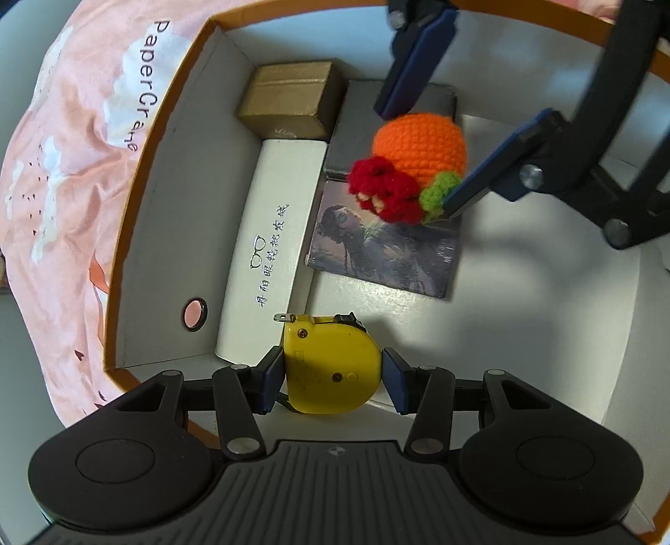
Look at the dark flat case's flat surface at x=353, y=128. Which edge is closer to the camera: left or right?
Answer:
the right edge
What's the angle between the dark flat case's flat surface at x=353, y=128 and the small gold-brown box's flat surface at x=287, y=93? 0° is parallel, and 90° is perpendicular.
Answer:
1 degree
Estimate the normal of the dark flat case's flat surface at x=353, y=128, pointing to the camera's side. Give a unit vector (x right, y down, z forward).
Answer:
[-0.33, -0.02, -0.94]
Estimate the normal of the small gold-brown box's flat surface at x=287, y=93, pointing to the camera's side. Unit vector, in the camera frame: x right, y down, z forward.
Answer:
[-0.33, -0.03, -0.94]
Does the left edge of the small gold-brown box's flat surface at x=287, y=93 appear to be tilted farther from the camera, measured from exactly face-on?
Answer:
yes
